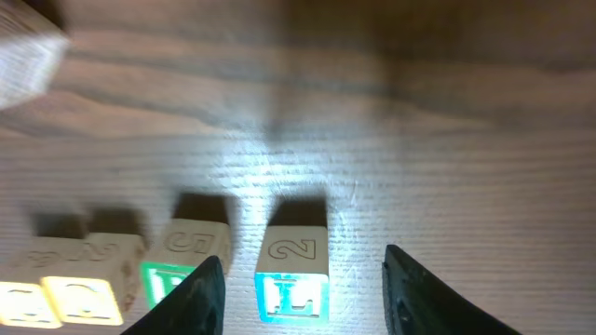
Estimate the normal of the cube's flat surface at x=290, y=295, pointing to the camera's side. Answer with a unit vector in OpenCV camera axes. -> [-0.05, 0.40, -0.92]
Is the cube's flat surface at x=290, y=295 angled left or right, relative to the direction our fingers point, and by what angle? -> 3° left
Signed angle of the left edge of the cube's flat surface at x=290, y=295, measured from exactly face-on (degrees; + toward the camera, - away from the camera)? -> -6
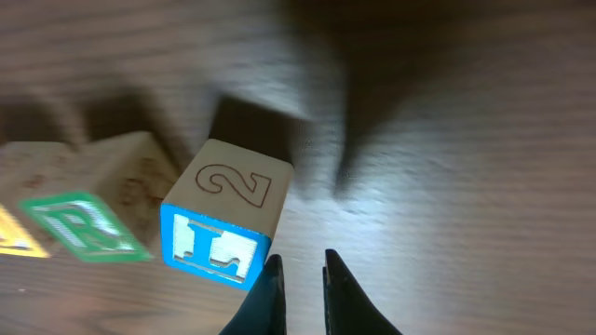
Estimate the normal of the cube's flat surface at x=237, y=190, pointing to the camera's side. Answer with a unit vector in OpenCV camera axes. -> [0.22, -0.67, -0.71]
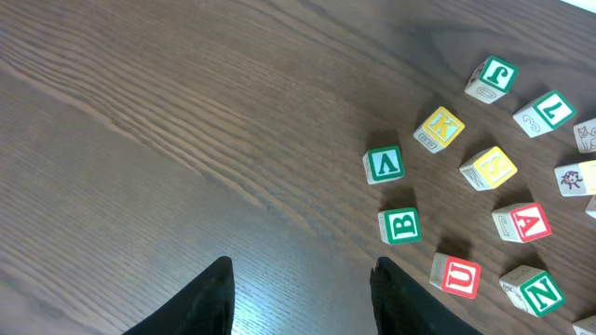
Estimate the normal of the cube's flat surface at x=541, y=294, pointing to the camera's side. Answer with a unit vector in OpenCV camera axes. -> [-0.09, -0.16, -0.98]
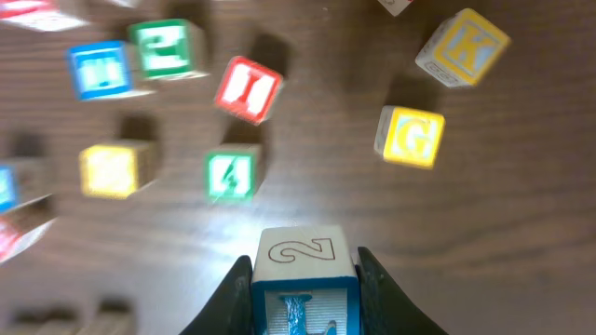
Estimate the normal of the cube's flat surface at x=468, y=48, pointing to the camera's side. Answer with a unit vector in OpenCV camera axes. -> [-0.06, 0.22, -0.97]
